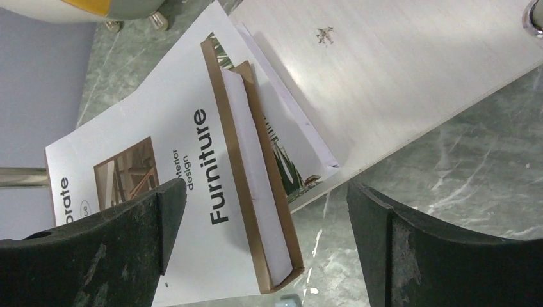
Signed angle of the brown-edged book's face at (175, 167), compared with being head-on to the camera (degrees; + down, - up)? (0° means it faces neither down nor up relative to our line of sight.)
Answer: -3
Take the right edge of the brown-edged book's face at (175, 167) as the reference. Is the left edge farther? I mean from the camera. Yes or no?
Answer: Yes
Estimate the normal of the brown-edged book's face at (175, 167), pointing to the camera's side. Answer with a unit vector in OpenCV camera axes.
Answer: [-0.47, -0.07, -0.88]
